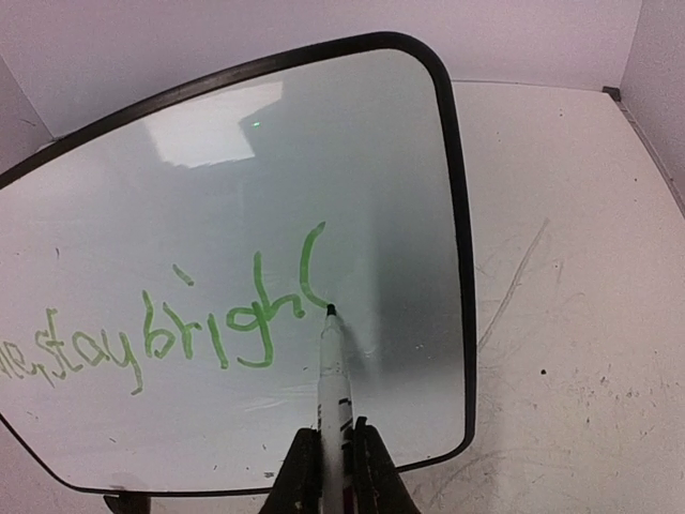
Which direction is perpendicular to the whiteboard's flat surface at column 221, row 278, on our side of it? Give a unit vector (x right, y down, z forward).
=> (0.06, 0.40, -0.92)
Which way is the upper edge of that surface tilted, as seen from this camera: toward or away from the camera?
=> Toward the camera.
